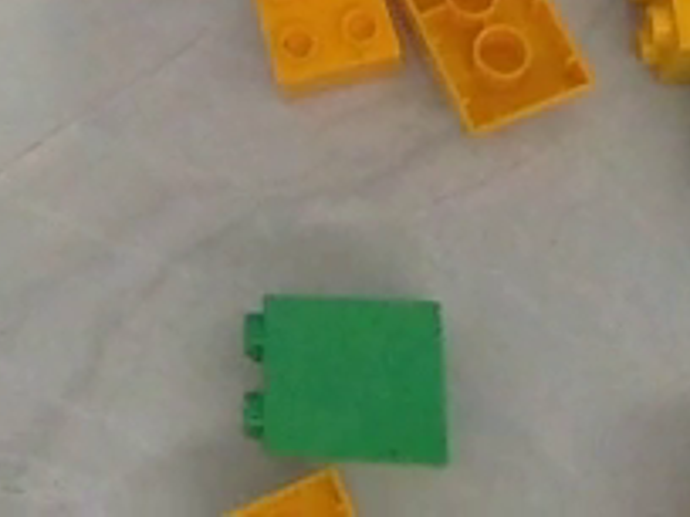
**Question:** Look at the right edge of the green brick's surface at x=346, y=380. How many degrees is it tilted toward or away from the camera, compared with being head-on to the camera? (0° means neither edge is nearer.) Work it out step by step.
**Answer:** Normal (right, down, forward): [-0.02, -0.11, -0.99]
Result: toward by 1 degree

